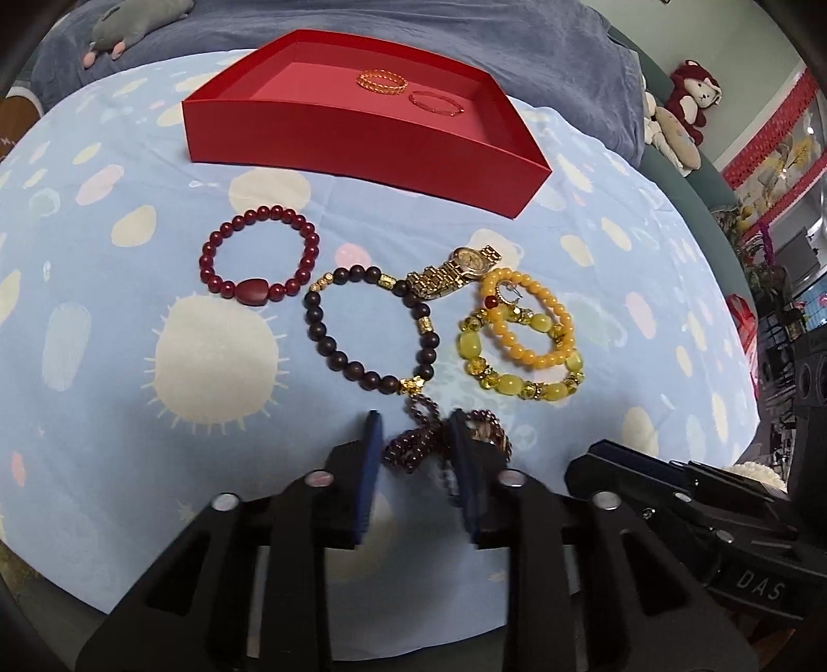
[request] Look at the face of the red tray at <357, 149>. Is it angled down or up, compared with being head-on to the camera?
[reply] Down
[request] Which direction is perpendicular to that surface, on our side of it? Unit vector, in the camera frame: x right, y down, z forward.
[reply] x=-0.01, y=0.90, z=-0.43
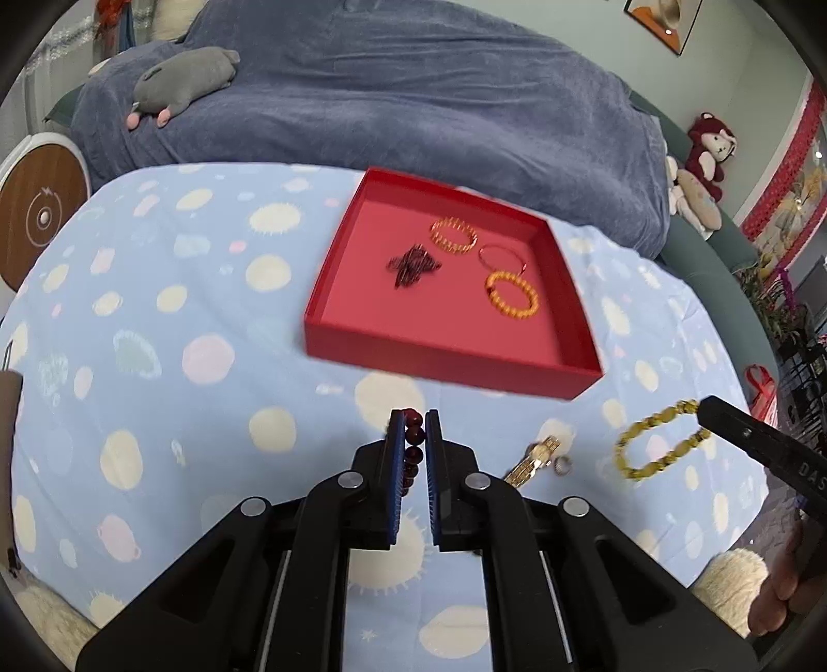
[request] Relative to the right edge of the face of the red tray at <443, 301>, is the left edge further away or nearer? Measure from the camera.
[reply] Nearer
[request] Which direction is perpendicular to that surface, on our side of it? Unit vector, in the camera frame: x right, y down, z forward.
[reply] x=0.23, y=-0.56, z=-0.80
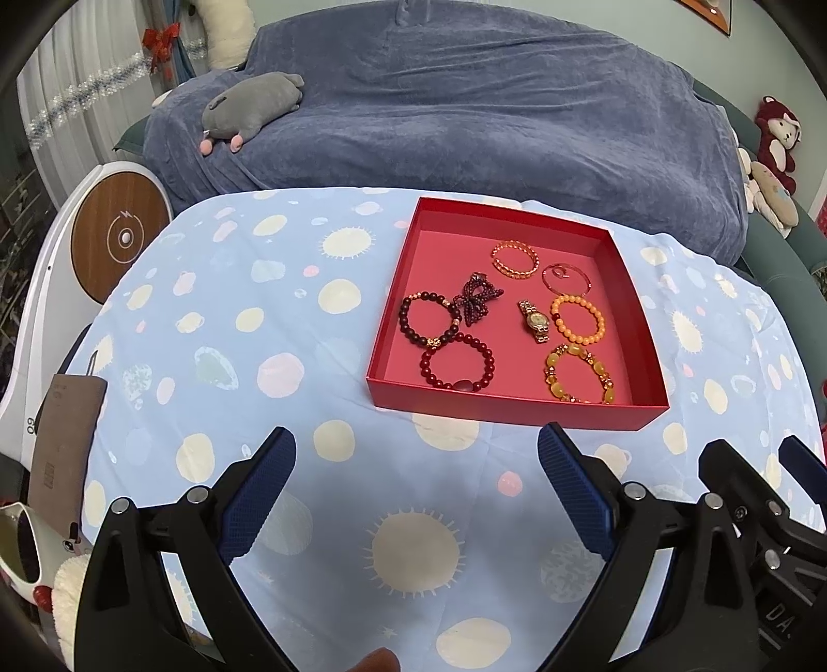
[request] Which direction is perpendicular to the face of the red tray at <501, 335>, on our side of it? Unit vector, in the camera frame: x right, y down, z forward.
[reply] x=0.00, y=-0.59, z=-0.81
